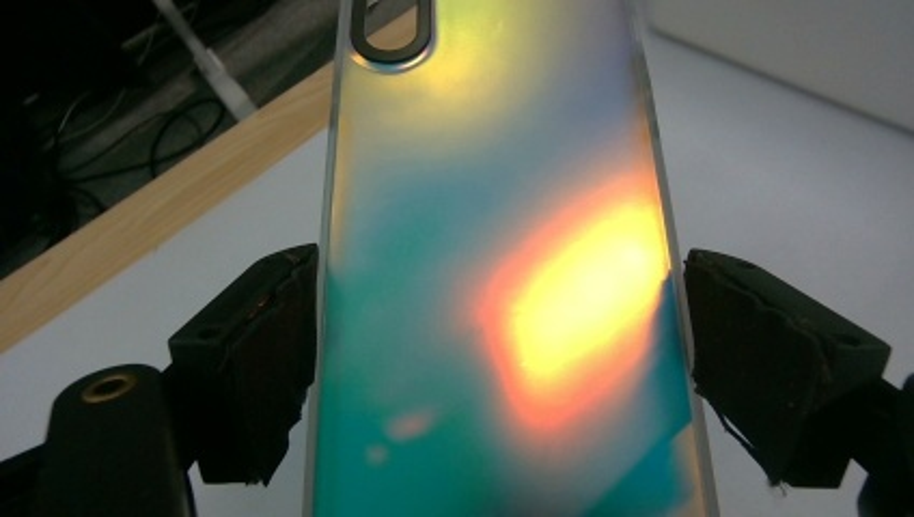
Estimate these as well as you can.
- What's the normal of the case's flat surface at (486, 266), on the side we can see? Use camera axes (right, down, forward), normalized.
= x=0.00, y=-0.24, z=-0.97
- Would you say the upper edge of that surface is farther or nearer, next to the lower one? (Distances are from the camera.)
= farther
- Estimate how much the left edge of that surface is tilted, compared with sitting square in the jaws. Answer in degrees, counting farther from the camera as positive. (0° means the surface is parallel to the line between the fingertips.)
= 0
